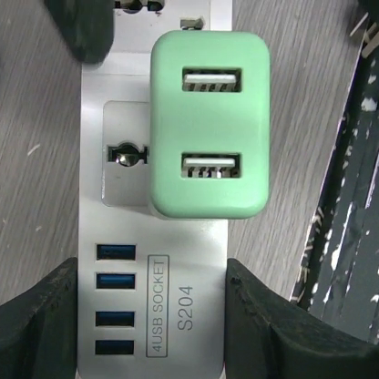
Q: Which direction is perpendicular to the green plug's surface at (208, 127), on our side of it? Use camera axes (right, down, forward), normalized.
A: x=0.10, y=-0.07, z=-0.99
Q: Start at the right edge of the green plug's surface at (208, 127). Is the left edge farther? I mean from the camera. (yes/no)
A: No
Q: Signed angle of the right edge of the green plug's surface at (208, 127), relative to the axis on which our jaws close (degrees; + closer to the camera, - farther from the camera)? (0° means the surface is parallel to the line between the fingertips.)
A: -1
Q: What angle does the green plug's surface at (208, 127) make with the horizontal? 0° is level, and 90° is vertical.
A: 5 degrees
